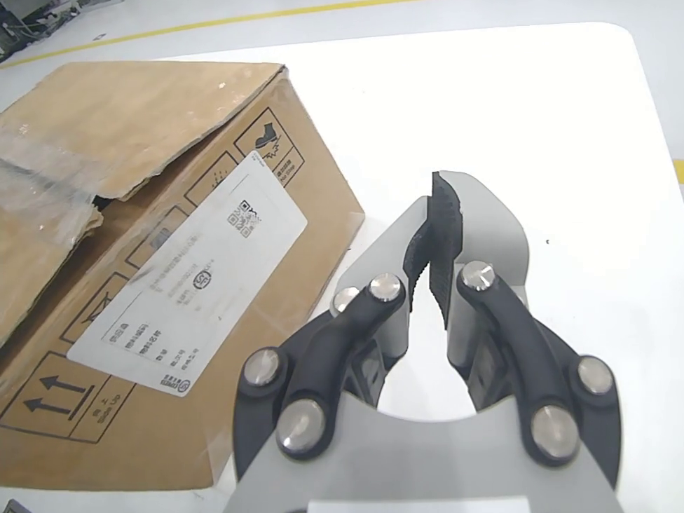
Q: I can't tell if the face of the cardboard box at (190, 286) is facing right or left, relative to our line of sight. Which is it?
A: right
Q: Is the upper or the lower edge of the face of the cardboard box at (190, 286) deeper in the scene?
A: the lower edge
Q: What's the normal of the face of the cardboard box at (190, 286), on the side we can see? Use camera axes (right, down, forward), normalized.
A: (0.79, 0.26, -0.55)
